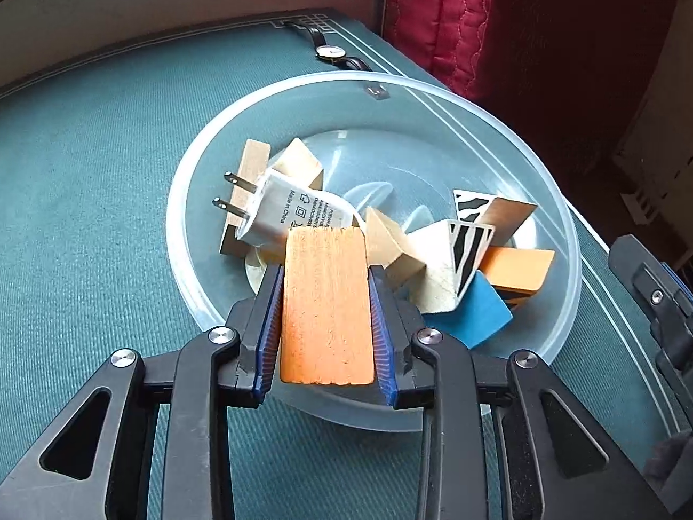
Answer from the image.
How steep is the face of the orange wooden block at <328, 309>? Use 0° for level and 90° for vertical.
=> 6°
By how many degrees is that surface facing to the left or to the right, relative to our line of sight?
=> 0°
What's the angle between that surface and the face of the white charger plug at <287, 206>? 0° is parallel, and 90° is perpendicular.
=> 43°
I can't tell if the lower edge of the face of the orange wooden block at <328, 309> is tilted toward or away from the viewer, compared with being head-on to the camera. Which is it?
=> toward the viewer
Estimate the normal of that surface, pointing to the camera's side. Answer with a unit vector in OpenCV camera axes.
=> x=0.04, y=-0.49, z=-0.87
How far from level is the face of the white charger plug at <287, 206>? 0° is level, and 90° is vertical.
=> 40°
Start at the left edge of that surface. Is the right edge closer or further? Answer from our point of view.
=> further
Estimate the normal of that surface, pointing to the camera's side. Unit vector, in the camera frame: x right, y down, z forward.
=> x=0.47, y=0.11, z=-0.88
